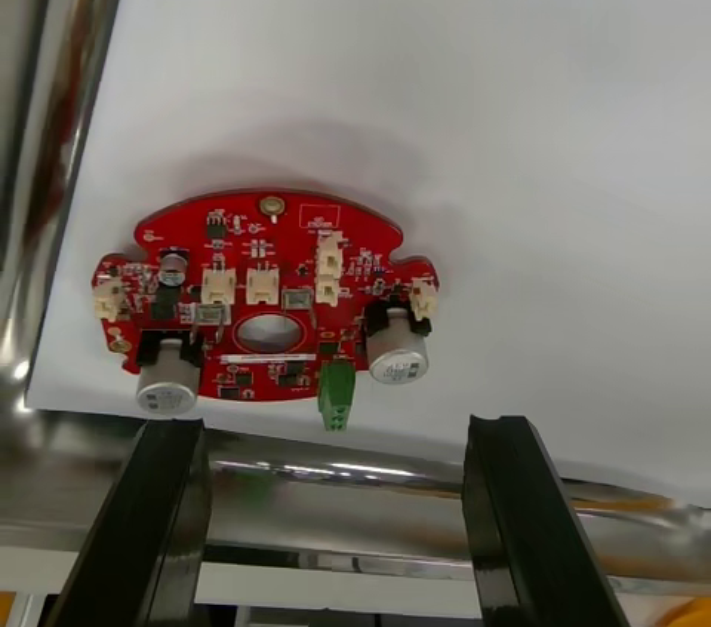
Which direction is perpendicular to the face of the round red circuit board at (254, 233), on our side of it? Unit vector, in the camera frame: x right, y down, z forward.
(0.11, 0.79, -0.60)
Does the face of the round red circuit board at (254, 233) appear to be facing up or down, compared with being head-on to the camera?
down
